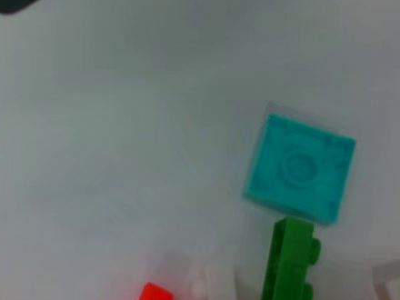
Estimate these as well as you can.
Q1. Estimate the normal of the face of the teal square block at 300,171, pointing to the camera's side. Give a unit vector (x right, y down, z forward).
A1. x=0.14, y=-0.28, z=-0.95

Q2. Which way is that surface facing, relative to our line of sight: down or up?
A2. up

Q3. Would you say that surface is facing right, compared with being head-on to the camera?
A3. yes

